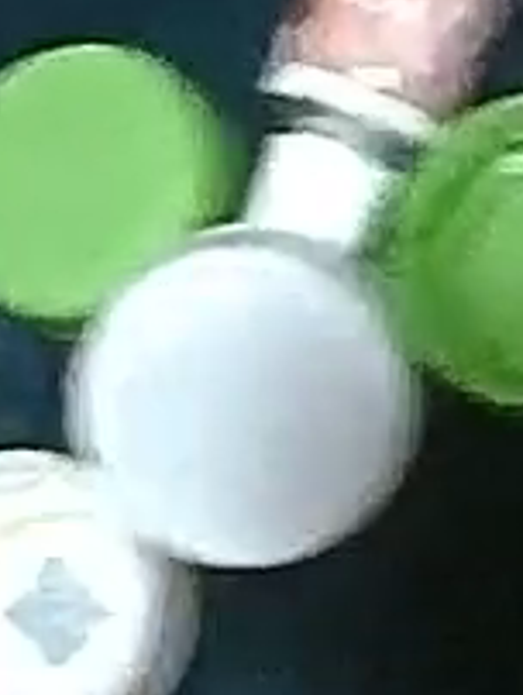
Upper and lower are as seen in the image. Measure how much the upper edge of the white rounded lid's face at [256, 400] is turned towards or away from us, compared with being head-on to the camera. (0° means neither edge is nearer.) towards by 3 deg
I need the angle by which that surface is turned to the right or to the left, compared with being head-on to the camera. left by 12 deg
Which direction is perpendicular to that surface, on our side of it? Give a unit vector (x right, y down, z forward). x=-0.20, y=0.03, z=-0.98
